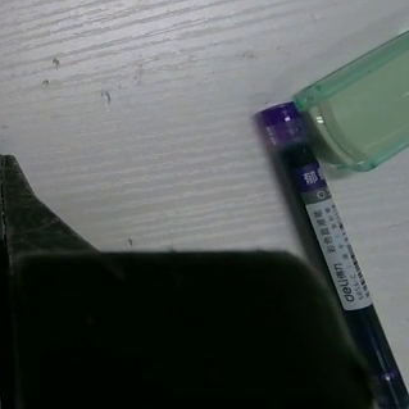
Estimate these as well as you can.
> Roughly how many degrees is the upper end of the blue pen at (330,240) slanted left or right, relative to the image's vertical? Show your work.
Ends: upper (276,105); lower (400,408)
Result: 22° left
